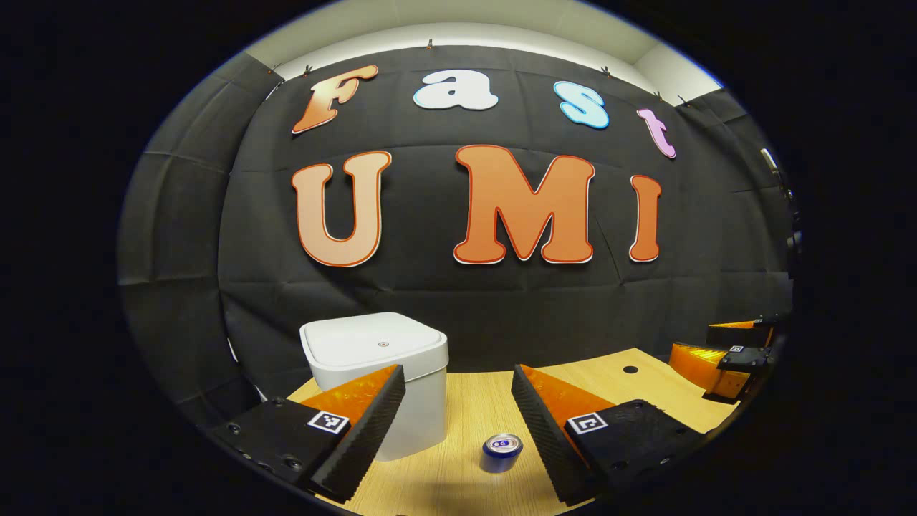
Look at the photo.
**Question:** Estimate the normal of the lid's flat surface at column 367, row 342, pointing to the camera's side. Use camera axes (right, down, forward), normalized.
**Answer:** [0.00, -1.00, -0.01]

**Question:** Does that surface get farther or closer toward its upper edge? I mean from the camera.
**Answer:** Farther

